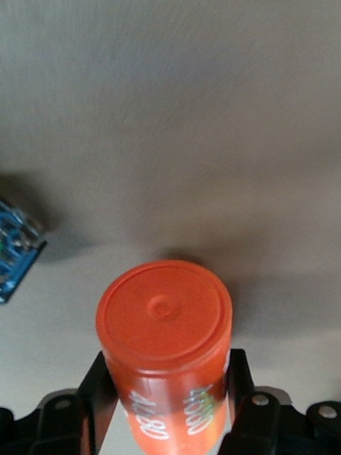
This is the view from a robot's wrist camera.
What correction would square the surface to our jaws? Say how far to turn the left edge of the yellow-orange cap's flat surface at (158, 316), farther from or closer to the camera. turn it 5° closer to the camera
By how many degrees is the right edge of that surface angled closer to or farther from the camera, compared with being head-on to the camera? 12° closer to the camera
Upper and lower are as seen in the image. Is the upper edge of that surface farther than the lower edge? yes
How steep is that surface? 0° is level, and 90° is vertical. 82°
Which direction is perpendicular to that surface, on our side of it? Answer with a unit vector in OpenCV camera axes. x=-0.15, y=-0.68, z=-0.72
